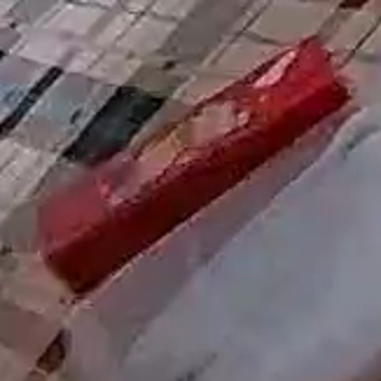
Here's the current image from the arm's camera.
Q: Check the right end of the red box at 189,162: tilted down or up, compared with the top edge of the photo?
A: Up
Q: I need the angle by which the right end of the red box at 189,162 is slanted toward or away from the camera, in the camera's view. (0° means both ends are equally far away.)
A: Toward by 5 degrees
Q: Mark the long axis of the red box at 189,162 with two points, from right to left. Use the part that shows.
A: 337,66 and 44,260
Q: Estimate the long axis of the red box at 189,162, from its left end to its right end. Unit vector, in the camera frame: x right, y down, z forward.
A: (0.84, -0.54, -0.10)
